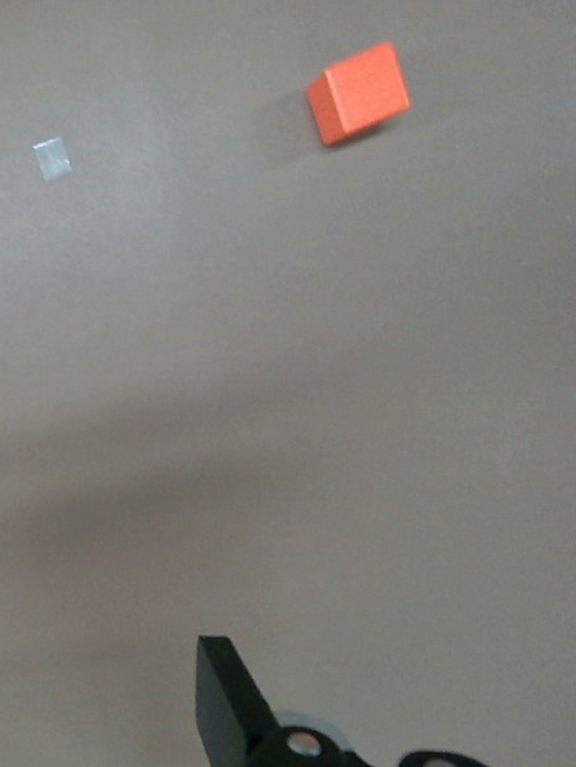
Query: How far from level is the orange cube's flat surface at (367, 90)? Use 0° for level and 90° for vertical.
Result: 5°
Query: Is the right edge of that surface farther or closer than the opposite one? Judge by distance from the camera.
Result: Farther
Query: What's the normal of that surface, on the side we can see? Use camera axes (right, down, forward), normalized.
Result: x=0.20, y=0.19, z=-0.96
